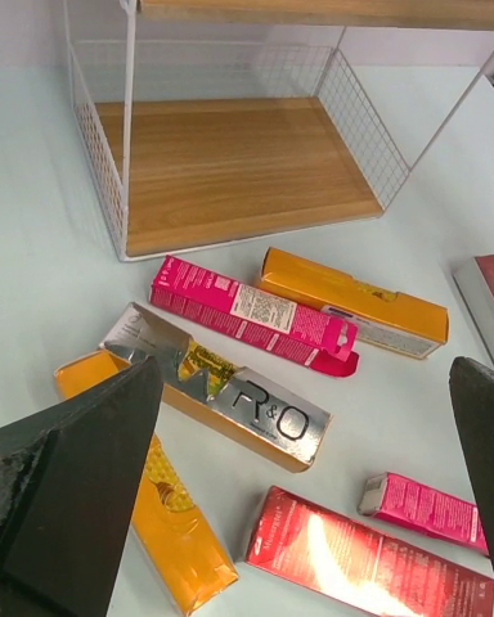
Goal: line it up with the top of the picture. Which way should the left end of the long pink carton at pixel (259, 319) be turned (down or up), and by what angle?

turn it 21 degrees down

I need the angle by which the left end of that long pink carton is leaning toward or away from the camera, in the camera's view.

4 degrees toward

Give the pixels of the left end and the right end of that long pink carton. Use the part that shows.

(154, 278) and (360, 358)

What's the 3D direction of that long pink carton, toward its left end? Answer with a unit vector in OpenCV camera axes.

[-0.93, -0.37, -0.04]

